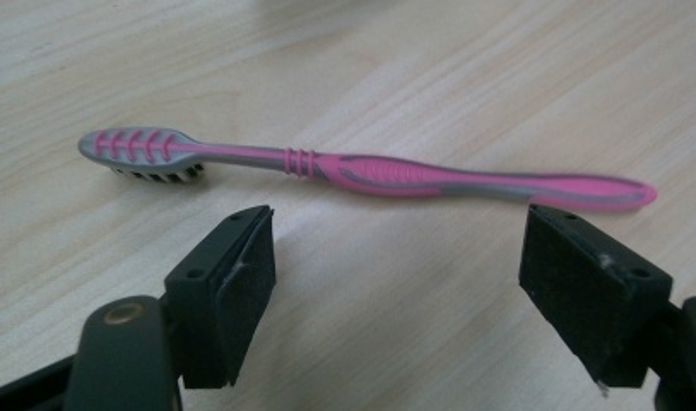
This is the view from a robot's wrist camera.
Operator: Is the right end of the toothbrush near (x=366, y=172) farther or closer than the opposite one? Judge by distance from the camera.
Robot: farther
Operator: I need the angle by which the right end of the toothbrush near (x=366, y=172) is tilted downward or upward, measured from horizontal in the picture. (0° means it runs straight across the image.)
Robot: 6 degrees down
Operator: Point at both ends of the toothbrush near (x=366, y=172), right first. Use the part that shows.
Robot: (x=655, y=201) and (x=79, y=145)
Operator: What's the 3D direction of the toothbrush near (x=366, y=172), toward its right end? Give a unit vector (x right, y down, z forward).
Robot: [0.99, 0.08, 0.15]
